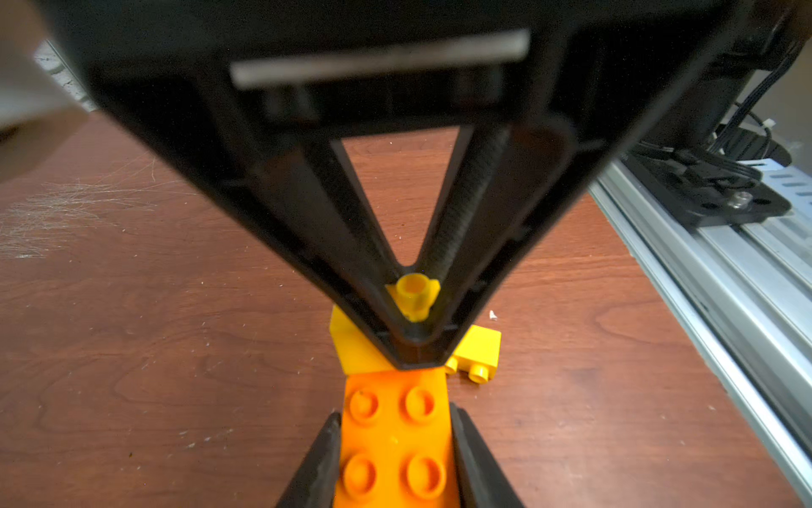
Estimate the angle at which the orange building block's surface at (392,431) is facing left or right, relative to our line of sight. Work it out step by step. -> Normal (right, down, forward): [-0.06, -0.68, -0.73]
Result: left by 6°
